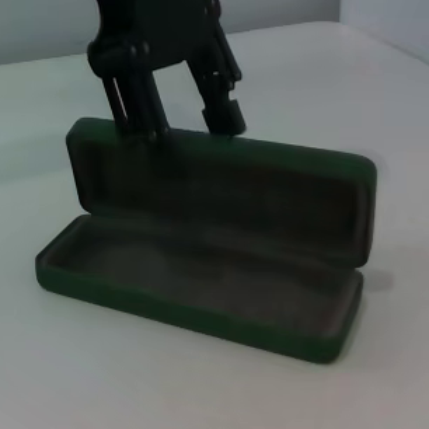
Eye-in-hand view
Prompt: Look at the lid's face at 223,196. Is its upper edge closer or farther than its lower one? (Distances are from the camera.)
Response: closer

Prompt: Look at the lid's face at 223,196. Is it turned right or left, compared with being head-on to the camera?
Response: left

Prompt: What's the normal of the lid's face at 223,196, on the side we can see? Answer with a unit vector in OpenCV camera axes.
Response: (-0.32, 0.57, -0.76)

